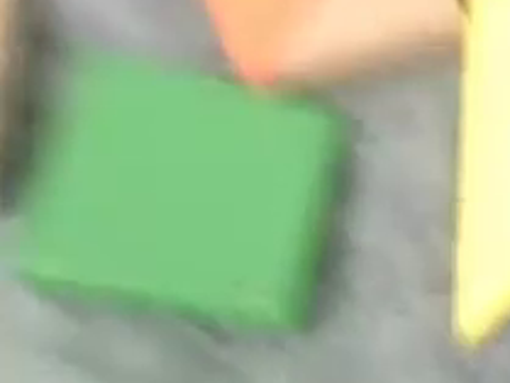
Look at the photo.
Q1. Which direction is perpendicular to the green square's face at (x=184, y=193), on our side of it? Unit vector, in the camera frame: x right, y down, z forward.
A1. [-0.01, -0.35, -0.94]

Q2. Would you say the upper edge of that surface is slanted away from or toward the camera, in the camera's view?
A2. away from the camera

